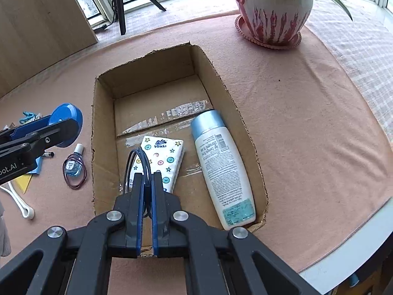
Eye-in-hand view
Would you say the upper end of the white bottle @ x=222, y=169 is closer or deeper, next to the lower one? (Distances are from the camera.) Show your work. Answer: Ends: upper x=201, y=113; lower x=239, y=226
Axis, lower to upper (right, down, forward): [-0.28, -0.86, 0.42]
Result: Deeper
